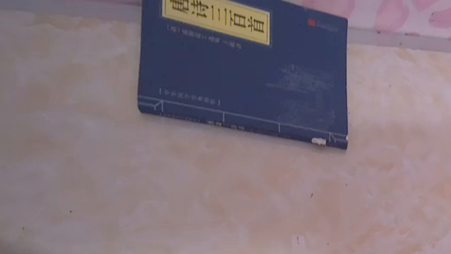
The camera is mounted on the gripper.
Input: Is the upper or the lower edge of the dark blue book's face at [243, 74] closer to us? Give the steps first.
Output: Normal (right, down, forward): (-0.06, -0.51, -0.86)
Result: lower
